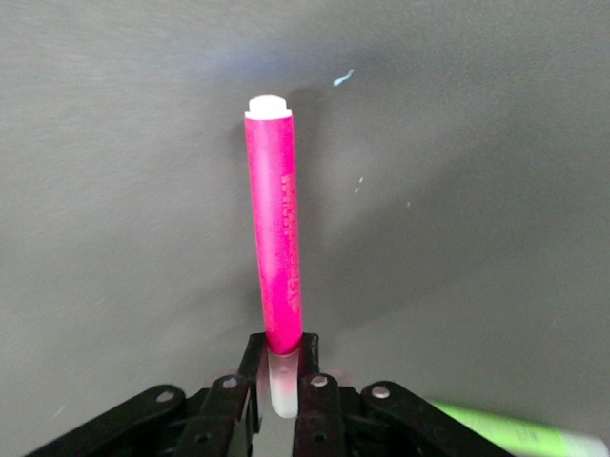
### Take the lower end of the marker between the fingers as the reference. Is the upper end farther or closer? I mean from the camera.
Closer.

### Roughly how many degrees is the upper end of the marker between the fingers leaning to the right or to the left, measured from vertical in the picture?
3 degrees left.

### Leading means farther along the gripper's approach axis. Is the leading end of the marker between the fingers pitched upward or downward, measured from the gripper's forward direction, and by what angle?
72 degrees down.

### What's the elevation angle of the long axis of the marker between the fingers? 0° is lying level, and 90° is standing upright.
1 degree.

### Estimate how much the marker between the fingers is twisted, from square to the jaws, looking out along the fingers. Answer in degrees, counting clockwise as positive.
0

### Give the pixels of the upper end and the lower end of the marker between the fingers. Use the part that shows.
(269, 95) and (287, 416)

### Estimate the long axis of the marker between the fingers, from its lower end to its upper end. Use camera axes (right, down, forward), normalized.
x=-0.02, y=-0.92, z=-0.38

